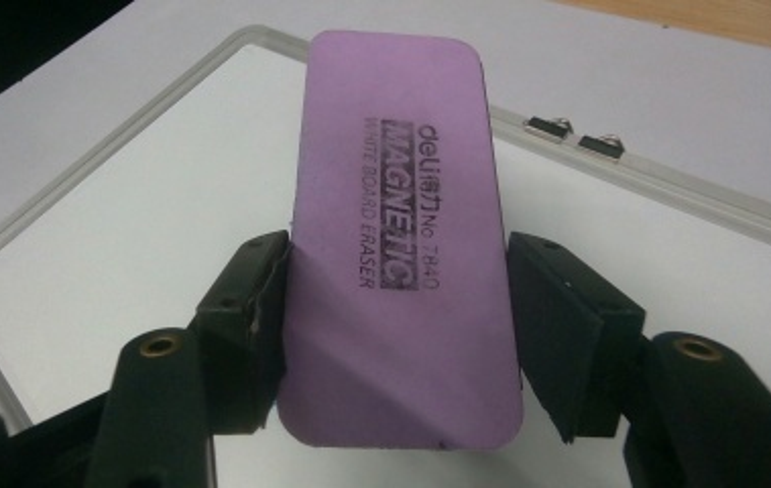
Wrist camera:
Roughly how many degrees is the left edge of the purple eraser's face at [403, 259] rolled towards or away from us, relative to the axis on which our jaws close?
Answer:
0°
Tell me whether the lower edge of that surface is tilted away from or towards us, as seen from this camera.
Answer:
towards us
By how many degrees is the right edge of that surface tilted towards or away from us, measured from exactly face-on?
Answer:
away from us by 7°
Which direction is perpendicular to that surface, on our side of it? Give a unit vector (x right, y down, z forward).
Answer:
x=0.08, y=-0.33, z=-0.94
